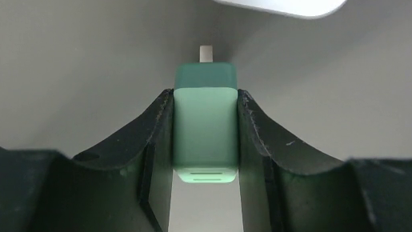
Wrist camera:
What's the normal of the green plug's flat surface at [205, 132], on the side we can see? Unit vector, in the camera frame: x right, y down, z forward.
x=-0.06, y=-0.12, z=-0.99
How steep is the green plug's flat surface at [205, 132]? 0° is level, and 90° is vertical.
50 deg
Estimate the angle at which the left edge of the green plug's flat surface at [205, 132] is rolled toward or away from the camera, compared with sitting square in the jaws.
Away from the camera by 2 deg
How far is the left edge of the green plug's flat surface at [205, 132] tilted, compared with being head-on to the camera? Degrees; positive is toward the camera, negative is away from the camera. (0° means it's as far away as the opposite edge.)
-3
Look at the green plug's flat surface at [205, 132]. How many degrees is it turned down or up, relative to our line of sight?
Up by 4 deg
